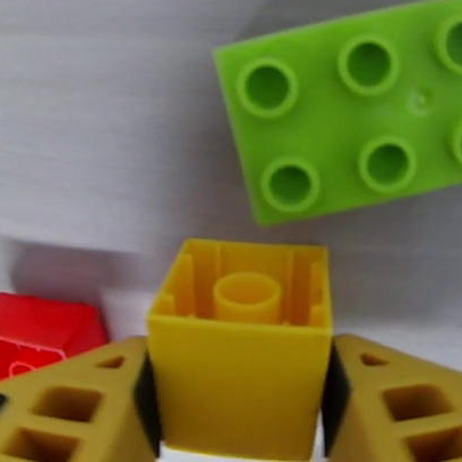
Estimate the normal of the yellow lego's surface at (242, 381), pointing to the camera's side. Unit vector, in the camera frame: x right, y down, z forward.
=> x=-0.14, y=0.38, z=-0.92
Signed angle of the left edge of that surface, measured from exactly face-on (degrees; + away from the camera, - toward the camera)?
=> 9
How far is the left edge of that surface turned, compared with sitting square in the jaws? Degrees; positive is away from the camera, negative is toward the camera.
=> 6
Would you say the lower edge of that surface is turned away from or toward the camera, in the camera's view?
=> Away.
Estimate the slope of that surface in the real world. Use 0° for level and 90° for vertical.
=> 3°.
